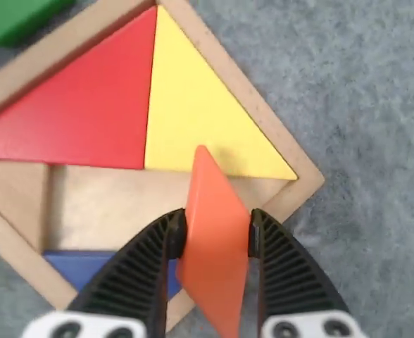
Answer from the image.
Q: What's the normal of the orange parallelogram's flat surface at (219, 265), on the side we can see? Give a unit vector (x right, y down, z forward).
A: (0.31, 0.04, -0.95)
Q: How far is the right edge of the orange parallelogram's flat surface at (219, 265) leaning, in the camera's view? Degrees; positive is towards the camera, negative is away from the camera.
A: -21
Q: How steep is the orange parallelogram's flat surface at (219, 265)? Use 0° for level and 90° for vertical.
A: 10 degrees
